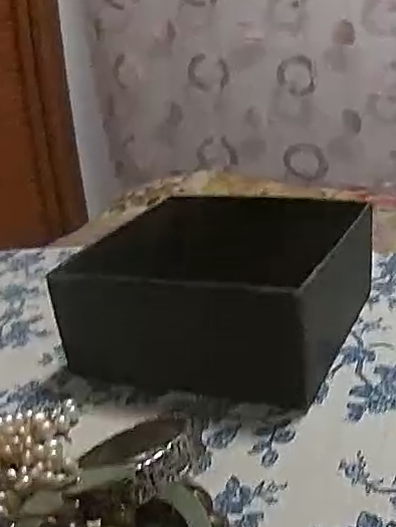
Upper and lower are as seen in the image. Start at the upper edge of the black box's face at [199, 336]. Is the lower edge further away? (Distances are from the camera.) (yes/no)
Yes
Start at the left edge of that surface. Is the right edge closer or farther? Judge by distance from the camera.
Closer
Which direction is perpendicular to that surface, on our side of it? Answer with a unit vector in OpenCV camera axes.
[-0.43, 0.39, -0.81]
